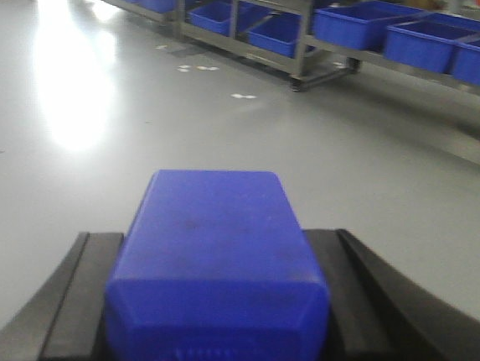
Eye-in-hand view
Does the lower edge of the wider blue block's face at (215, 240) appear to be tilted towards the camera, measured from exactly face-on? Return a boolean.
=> true
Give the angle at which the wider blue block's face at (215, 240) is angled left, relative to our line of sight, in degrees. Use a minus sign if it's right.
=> -3
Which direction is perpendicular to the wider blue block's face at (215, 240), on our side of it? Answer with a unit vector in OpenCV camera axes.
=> [0.06, -0.90, -0.44]
